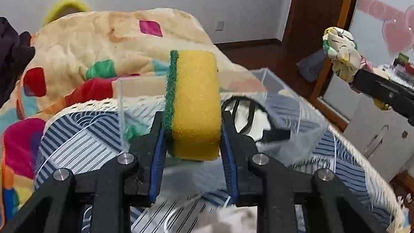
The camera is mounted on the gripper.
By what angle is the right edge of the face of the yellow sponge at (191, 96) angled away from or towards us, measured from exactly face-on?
Away by 2°.
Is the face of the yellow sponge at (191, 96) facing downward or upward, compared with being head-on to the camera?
Up.
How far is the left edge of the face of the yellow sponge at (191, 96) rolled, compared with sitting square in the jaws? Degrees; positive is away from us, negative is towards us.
-1
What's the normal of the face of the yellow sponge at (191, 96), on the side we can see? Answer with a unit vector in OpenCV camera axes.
[0.08, -0.55, -0.83]
